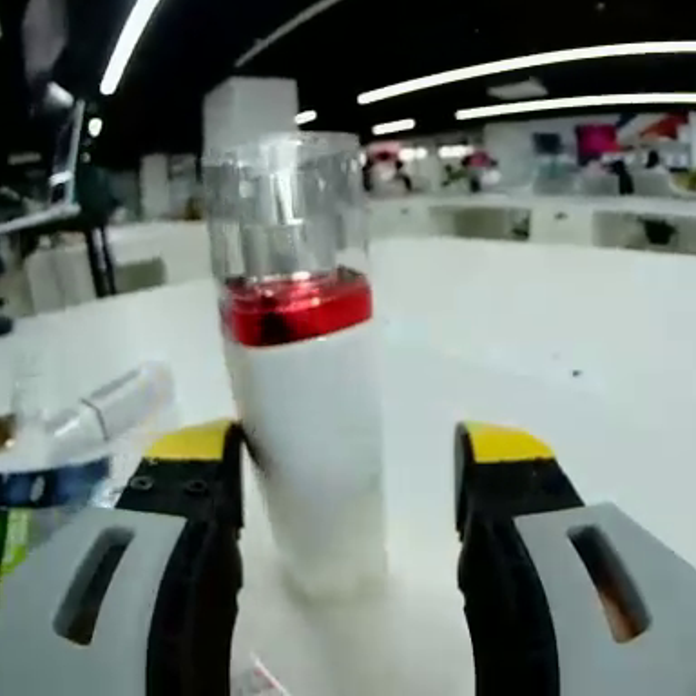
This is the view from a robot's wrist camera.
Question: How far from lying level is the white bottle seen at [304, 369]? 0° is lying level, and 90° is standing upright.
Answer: 88°.

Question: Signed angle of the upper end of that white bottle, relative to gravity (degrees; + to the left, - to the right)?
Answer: 1

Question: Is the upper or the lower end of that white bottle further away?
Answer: Lower.

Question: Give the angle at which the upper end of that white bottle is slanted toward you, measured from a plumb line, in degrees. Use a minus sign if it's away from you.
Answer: -2

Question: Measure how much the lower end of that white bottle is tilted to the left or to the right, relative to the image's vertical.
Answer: Right by 9°.

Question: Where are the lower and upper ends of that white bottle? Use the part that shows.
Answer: [349, 602] and [276, 130]

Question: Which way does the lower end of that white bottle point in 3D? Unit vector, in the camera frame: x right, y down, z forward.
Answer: x=0.10, y=0.93, z=0.35

